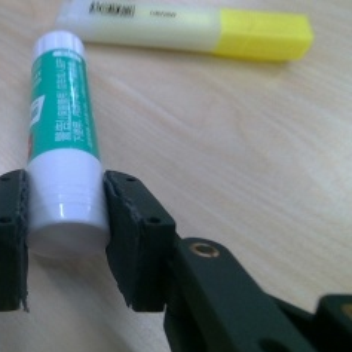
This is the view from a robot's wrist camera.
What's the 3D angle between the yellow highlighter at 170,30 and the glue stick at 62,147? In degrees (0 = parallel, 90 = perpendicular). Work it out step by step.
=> Ends: right 314,36; left 56,26
Axis, left to right (right, down, forward): x=0.97, y=0.12, z=0.23
Other ends: upper 53,31; lower 69,257
Other axis, lower to upper: x=-0.23, y=-0.83, z=0.51
Result: 78 deg
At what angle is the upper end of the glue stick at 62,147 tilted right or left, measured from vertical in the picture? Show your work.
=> Ends: upper 53,31; lower 69,257
Result: 4 deg left
